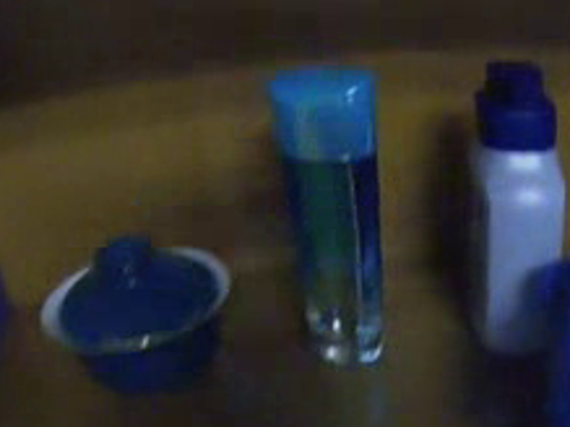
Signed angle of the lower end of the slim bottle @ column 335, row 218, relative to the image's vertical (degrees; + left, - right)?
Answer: -4
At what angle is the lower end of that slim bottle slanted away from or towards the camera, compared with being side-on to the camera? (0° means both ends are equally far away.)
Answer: Away by 30 degrees.
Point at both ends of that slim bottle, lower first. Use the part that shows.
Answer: column 344, row 368 and column 322, row 69
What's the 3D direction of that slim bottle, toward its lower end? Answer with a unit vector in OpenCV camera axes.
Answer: (0.09, 0.88, 0.47)
